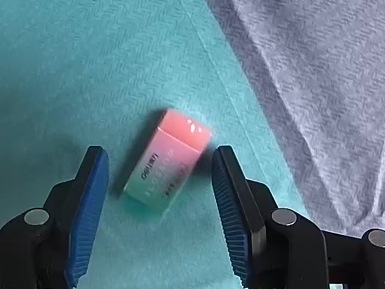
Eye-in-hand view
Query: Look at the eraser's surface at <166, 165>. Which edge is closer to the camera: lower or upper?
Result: Upper.
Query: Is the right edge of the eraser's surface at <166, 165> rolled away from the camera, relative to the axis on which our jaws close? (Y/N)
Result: N
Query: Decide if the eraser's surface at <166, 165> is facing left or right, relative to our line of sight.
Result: Left.
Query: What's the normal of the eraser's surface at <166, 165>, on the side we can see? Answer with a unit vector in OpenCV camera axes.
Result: x=-0.18, y=0.13, z=-0.98
